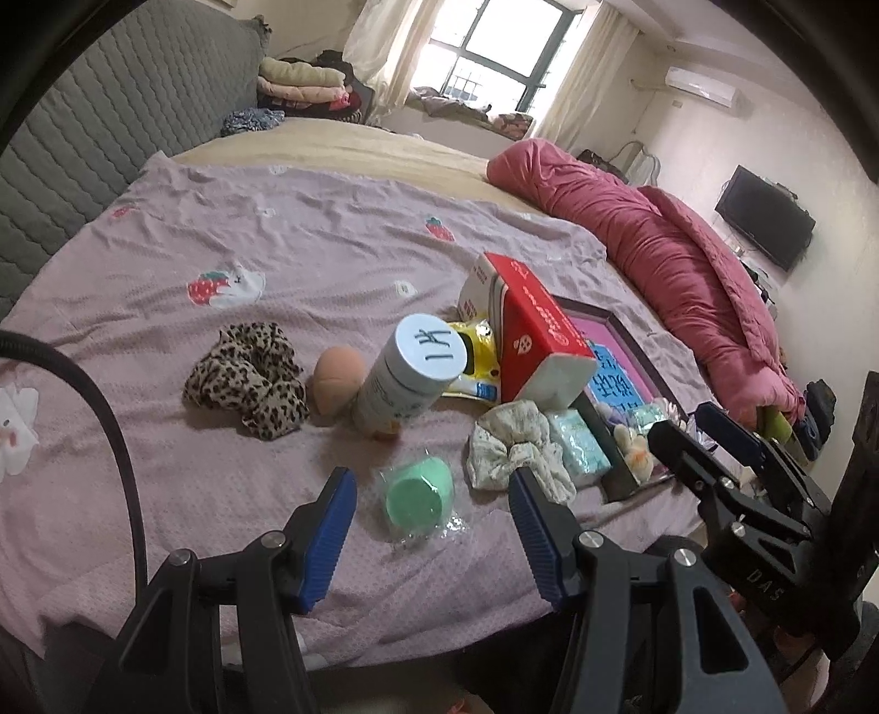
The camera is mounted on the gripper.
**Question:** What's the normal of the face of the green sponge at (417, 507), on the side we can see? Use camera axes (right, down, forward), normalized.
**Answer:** (-0.14, -0.12, -0.98)

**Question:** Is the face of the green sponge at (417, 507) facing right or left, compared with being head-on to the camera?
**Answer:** Left.

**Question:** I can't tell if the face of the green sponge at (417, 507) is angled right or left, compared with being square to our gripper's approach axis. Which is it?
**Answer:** Left.

